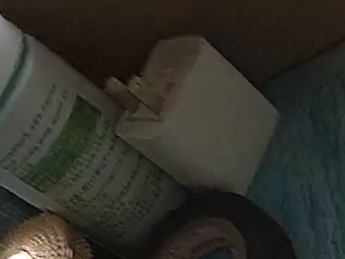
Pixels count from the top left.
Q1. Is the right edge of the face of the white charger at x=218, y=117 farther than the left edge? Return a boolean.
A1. true

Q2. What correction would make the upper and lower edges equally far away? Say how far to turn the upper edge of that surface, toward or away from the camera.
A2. turn it away from the camera by 2 degrees

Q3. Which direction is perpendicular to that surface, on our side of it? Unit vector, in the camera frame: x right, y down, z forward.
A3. (0.51, 0.04, -0.86)

